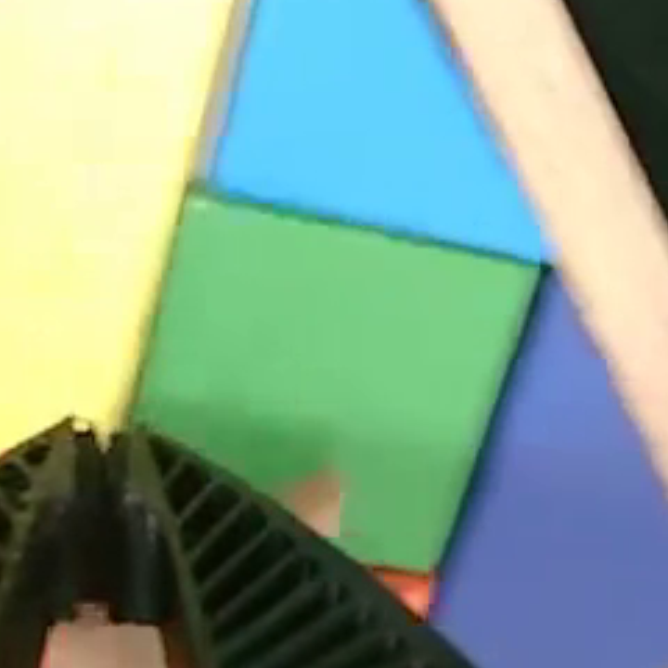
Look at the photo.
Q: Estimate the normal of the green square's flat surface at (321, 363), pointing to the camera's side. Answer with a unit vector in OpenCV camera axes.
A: x=0.06, y=0.34, z=-0.94
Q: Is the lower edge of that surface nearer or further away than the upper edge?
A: further away
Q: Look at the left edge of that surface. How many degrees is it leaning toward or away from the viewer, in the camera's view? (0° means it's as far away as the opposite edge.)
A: toward by 3°
